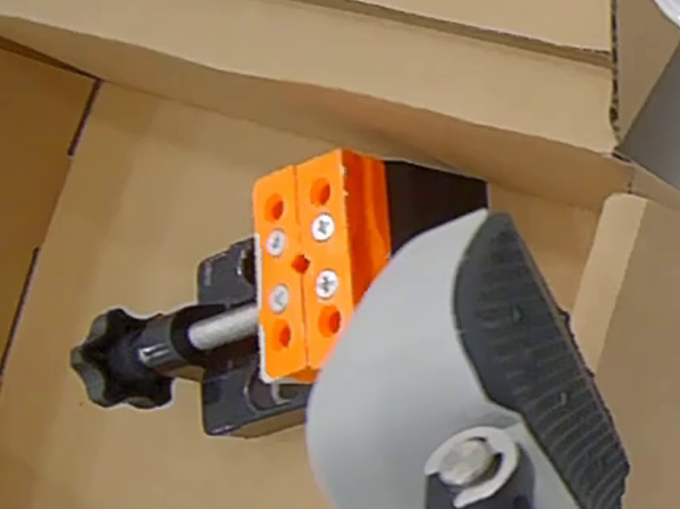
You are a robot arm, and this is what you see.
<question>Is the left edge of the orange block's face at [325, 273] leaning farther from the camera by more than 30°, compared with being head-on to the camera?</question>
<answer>Yep</answer>
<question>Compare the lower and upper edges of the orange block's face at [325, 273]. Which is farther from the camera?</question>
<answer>Upper</answer>
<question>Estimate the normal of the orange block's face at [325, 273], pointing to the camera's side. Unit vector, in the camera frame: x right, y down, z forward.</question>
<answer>[-0.74, -0.15, -0.66]</answer>
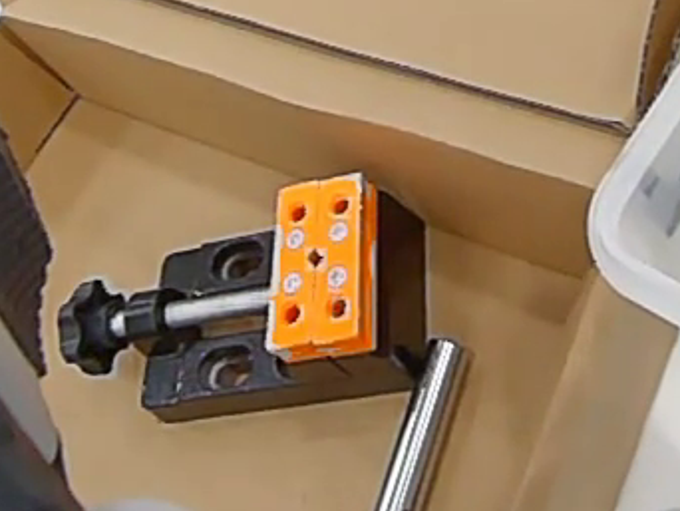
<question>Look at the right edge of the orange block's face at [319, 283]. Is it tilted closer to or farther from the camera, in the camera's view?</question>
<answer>Closer</answer>
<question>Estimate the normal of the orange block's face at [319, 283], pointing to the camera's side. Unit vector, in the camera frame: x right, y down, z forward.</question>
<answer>[-0.44, -0.33, -0.84]</answer>
